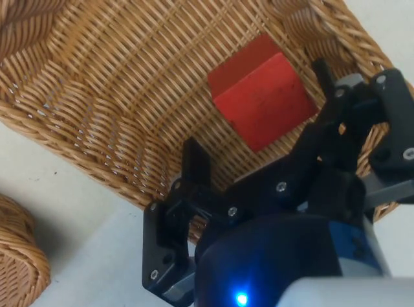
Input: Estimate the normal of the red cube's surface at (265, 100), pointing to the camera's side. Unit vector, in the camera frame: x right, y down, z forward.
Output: [0.03, 0.52, -0.85]
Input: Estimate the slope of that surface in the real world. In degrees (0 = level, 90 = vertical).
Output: 4 degrees
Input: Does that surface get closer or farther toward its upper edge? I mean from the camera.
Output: Closer
